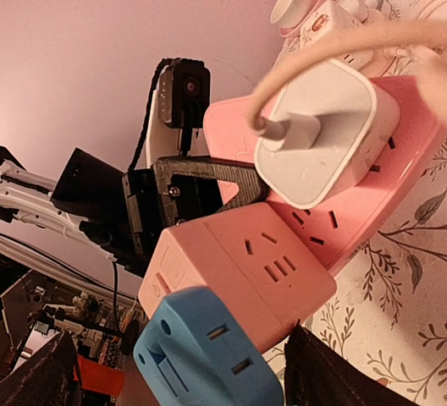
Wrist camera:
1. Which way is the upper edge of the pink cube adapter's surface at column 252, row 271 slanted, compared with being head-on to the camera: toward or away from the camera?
away from the camera
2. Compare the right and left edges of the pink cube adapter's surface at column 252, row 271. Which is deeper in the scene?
the right edge
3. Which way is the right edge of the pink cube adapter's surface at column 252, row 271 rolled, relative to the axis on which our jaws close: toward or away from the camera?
away from the camera
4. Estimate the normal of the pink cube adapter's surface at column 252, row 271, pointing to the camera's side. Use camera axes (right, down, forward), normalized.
x=0.34, y=-0.71, z=-0.62
